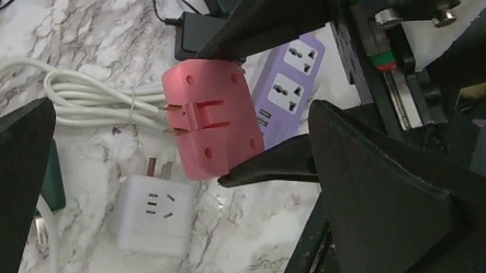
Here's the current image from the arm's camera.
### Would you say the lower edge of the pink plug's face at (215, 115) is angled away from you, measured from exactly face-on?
No

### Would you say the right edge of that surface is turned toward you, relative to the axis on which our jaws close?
No

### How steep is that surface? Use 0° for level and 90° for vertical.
23 degrees

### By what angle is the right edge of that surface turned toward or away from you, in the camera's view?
43 degrees away

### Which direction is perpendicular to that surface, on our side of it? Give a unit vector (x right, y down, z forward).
[0.70, -0.23, -0.67]

